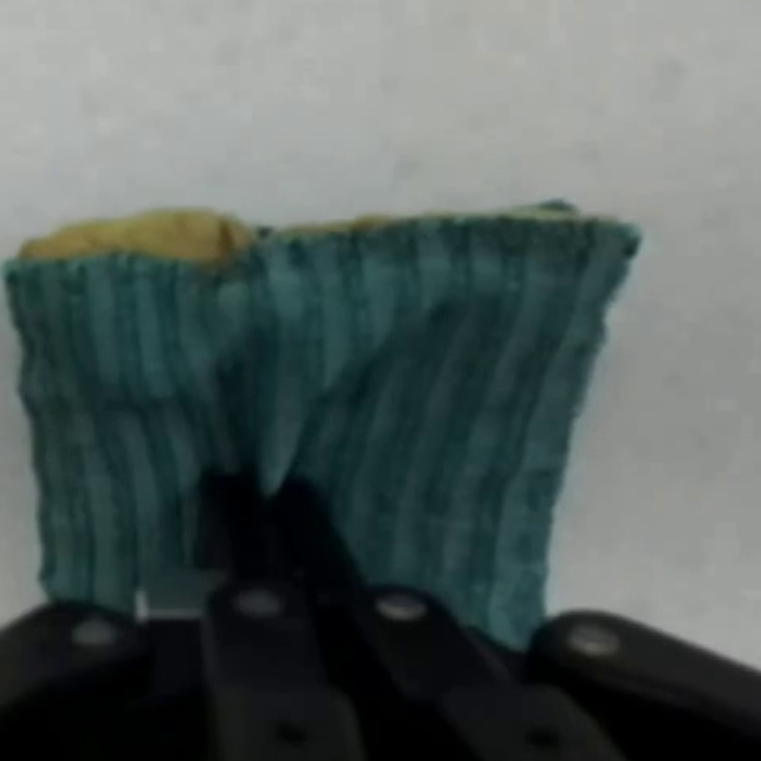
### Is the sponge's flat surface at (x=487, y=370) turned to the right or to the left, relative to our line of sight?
to the right

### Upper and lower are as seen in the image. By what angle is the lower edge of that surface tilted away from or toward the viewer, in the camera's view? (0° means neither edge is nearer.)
away from the viewer by 20 degrees

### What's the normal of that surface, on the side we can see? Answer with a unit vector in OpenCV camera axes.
[0.18, 0.34, -0.92]

